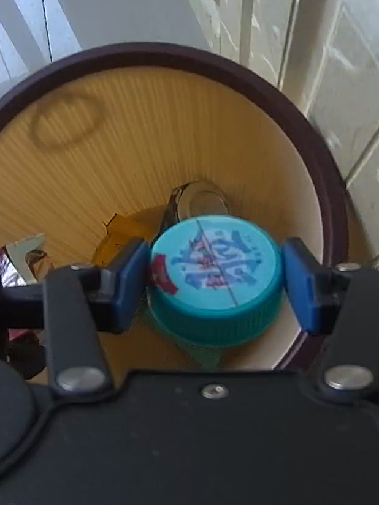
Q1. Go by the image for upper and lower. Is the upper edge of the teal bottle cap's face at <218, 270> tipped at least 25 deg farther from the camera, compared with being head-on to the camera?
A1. yes

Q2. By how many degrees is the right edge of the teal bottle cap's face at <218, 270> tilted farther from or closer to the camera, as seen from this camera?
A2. closer by 3 deg

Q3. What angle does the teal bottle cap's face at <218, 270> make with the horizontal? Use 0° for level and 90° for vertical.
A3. 27 deg

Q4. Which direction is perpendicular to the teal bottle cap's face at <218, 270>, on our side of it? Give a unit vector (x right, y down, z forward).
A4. [-0.08, -0.62, -0.78]

